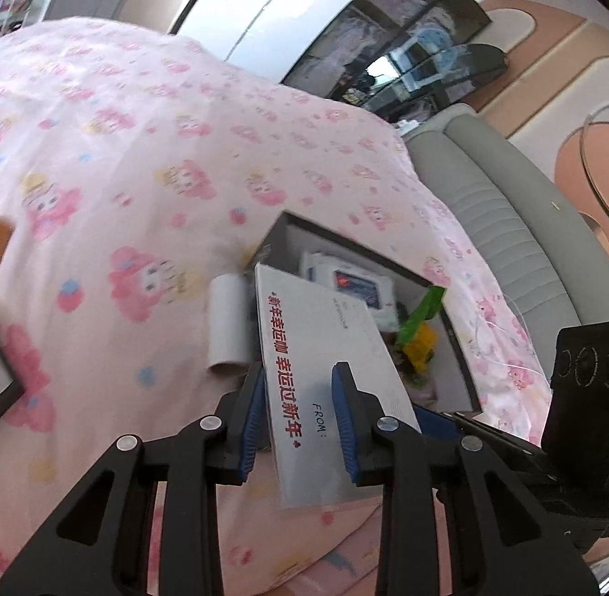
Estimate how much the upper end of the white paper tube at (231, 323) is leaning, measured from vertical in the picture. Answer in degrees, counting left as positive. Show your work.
Ends: upper (230, 272); lower (232, 374)
Result: 1
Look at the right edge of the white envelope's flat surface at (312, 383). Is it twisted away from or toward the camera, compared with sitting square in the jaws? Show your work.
Normal (right, down, forward): (0.45, -0.69, -0.57)
Line between the fingertips: (1.00, 0.01, 0.04)
Result: Away from the camera.
